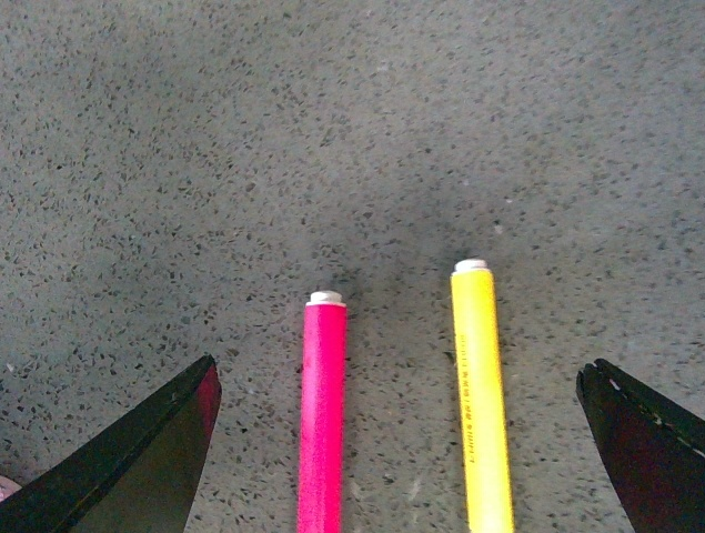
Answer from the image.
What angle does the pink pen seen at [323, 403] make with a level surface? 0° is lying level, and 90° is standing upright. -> 3°
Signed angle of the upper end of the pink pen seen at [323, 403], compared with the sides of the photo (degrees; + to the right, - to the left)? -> 2
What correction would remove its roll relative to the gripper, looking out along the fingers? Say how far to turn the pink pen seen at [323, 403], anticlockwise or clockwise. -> turn it anticlockwise by 1°
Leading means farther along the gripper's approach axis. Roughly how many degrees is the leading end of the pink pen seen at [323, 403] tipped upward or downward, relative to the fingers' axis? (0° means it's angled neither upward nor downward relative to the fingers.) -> upward by 51°
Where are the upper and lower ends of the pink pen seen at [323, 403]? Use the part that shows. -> [327, 291] and [318, 532]
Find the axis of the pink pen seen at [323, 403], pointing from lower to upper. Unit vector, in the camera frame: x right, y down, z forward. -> [0.03, -0.99, 0.17]
